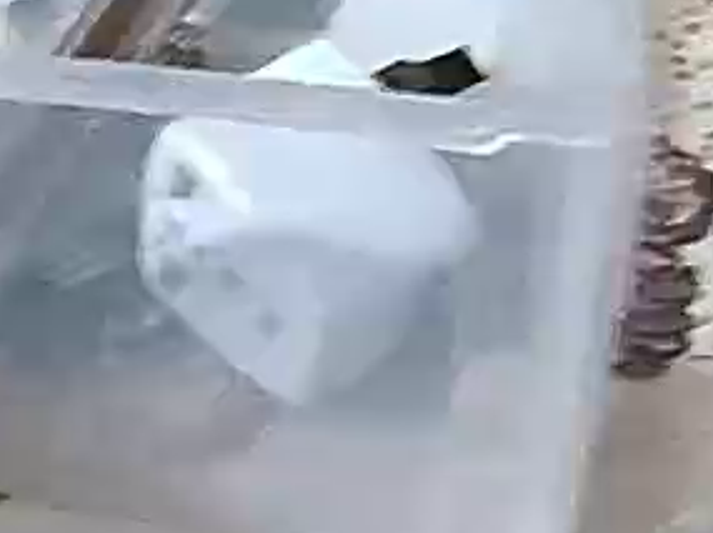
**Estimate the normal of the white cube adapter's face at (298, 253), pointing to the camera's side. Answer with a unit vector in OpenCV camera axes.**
[-0.17, 0.68, -0.71]

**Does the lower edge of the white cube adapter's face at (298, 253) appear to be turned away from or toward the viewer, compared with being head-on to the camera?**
Away from the viewer.

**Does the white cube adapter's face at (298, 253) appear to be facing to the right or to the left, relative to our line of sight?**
To the left.

